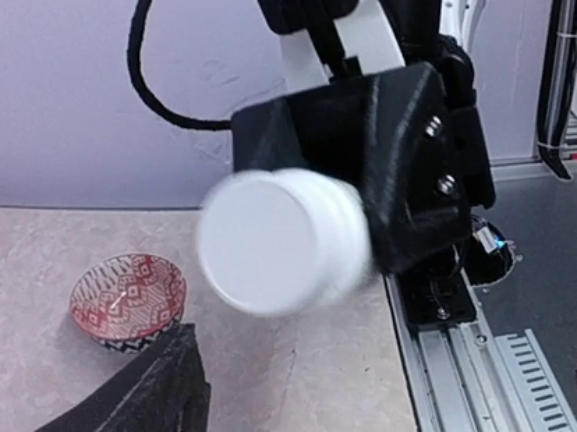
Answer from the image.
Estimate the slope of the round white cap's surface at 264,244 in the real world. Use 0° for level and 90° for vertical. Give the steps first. Normal (right, down, forward): (-0.32, 0.01, -0.95)
Up: (-0.08, -0.81, -0.58)
Result: 55°.
